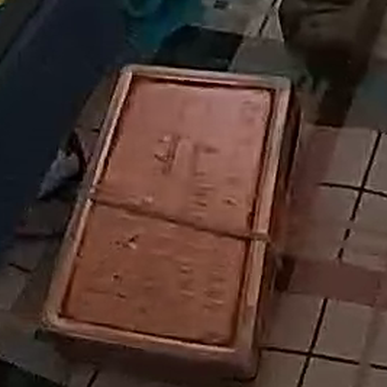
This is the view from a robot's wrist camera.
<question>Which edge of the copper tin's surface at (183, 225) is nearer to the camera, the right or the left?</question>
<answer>Right</answer>
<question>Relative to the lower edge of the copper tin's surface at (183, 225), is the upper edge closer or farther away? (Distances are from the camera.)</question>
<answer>Farther away</answer>
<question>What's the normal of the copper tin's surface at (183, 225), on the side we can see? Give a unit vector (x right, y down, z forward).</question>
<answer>(-0.21, -0.51, -0.83)</answer>
